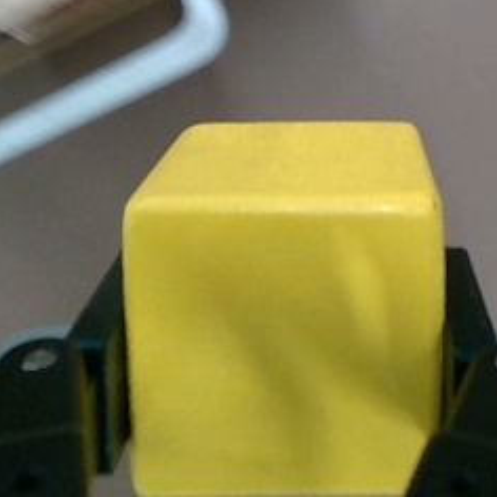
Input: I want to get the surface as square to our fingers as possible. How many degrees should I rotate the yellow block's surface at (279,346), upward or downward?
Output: Turn it 5 degrees down
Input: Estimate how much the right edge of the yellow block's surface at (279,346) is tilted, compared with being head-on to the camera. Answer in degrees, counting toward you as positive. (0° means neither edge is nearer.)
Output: 4
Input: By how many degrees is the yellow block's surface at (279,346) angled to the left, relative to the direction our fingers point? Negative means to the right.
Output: -1
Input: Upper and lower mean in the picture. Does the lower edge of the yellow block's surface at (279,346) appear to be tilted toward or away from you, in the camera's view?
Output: Away
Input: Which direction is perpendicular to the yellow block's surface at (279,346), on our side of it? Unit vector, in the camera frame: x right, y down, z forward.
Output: (-0.10, 0.33, -0.94)
